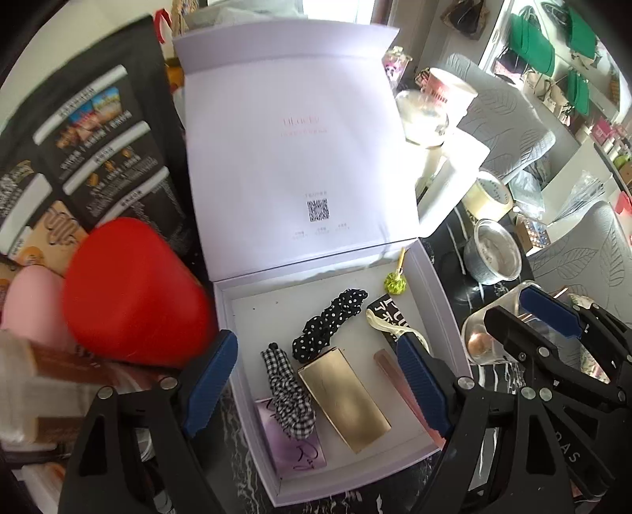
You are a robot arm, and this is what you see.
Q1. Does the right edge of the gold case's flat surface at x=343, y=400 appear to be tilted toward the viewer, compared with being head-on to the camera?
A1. nope

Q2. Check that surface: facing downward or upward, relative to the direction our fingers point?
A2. upward

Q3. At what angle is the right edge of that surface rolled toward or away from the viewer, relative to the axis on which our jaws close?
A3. 5° away from the viewer

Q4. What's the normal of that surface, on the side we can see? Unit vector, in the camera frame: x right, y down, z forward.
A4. [0.11, -0.45, -0.88]

